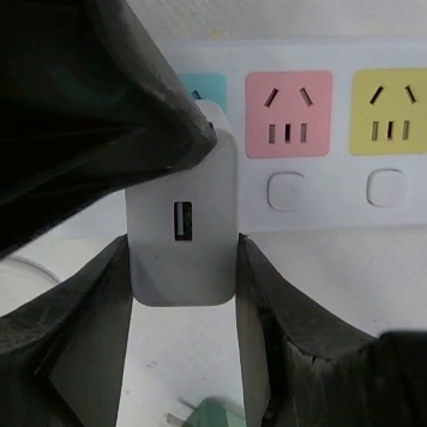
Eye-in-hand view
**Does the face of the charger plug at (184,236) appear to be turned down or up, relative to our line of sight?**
Down

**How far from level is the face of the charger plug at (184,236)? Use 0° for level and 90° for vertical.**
7 degrees

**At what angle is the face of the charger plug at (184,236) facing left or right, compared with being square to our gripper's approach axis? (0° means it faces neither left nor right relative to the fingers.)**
Right by 3 degrees

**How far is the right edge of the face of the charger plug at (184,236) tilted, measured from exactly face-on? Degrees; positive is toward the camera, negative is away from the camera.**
0

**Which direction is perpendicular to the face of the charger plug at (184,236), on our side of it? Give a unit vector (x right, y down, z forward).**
x=0.06, y=0.23, z=-0.97

